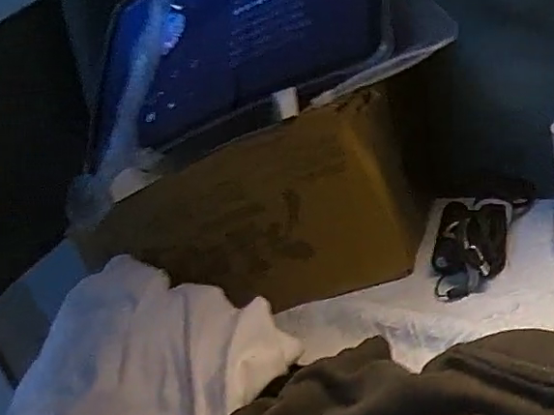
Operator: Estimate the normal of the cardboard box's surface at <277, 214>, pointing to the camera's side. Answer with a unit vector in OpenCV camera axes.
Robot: x=-0.31, y=0.43, z=-0.85
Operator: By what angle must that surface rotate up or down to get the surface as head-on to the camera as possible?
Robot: turn it up by 28°
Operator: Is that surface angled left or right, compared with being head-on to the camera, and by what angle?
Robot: left by 20°
